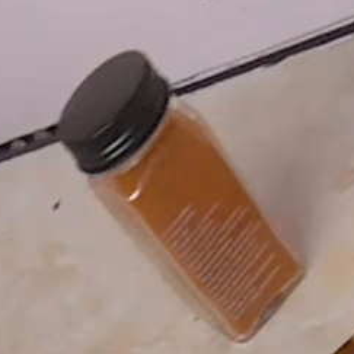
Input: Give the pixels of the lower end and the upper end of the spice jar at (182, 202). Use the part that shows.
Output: (270, 318) and (86, 77)
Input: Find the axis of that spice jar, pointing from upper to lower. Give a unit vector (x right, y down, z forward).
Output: x=0.59, y=0.70, z=0.40
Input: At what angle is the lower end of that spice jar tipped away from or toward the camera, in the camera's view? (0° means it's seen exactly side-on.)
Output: 25 deg away
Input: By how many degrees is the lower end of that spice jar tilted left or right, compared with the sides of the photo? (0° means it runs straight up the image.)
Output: 37 deg right
